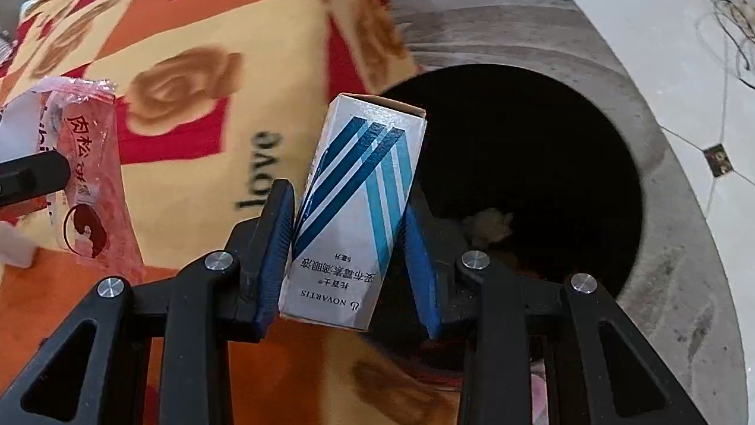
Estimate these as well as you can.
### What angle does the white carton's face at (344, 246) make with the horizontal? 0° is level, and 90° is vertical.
35 degrees

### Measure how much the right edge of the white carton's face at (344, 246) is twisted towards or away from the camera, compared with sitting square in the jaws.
1 degree towards the camera

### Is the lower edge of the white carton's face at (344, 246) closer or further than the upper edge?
Further

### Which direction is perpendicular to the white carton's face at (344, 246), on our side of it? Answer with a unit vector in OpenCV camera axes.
[0.10, 0.13, -0.99]

